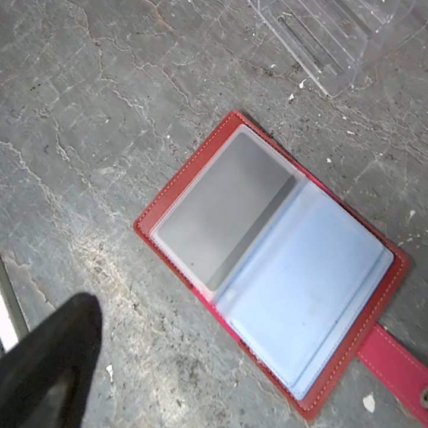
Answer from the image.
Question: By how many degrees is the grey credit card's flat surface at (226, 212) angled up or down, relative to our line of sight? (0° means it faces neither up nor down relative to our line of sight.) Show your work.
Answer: Normal (right, down, forward): (-0.25, -0.14, -0.96)
Result: Up by 8 degrees.

